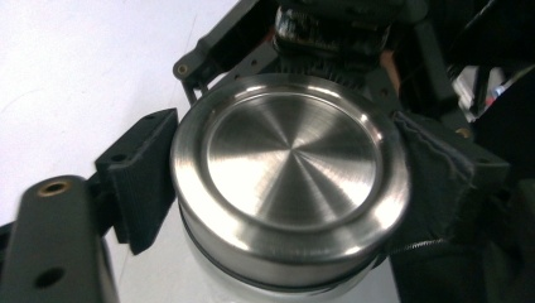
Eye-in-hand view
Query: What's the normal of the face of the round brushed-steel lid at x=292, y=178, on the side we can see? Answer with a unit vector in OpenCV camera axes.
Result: [0.06, -0.56, -0.83]
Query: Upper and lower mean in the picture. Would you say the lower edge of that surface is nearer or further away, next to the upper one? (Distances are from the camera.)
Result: nearer
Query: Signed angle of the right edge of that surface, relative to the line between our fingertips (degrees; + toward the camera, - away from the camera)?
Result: -3
